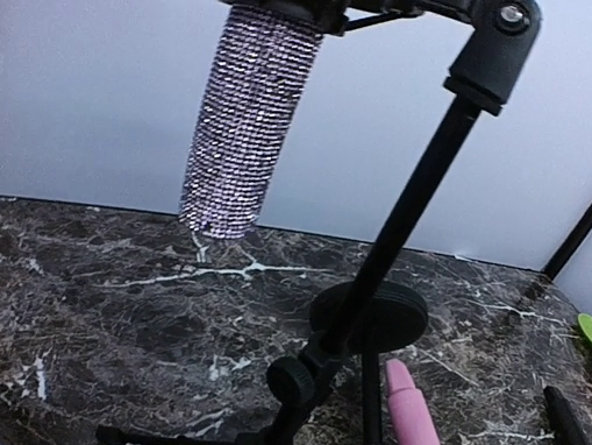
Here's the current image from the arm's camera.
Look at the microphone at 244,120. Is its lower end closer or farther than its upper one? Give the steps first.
Ends: lower 216,238; upper 281,5
Axis, upper to lower (right, down, forward): (-0.27, 0.87, 0.41)
Result: farther
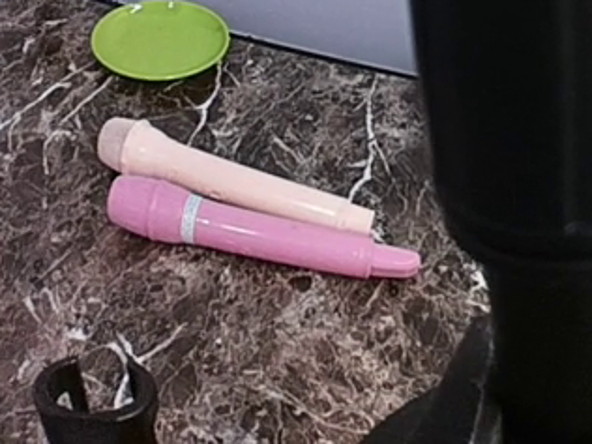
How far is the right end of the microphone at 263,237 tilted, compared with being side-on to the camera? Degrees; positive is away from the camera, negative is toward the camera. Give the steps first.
Ends: right 420,267; left 108,196
Axis, left to right (right, down, forward): (0.98, 0.19, -0.03)
Result: -5
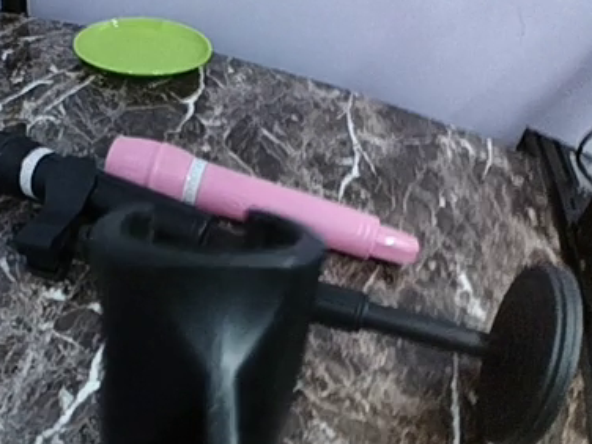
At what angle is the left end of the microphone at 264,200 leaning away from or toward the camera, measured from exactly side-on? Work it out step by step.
Ends: left 108,153; right 418,253
Axis, right to left (right, down, forward): (-0.94, -0.30, -0.14)
Result: toward by 5 degrees
